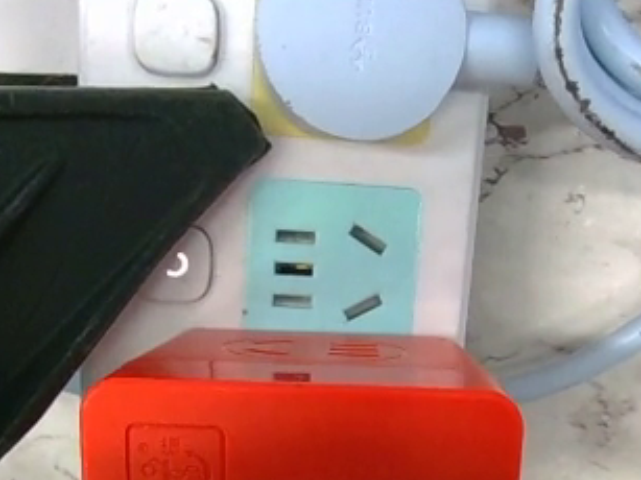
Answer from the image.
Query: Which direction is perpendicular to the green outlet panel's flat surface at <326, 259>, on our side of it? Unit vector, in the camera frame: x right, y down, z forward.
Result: x=-0.07, y=0.03, z=-1.00
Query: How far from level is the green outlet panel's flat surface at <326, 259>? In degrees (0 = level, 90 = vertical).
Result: 20 degrees
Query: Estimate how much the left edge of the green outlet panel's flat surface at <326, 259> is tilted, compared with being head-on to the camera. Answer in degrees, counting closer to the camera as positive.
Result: -4
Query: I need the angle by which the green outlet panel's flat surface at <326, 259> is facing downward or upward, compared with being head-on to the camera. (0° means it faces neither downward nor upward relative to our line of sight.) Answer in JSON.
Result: {"direction": "down", "degrees": 3}
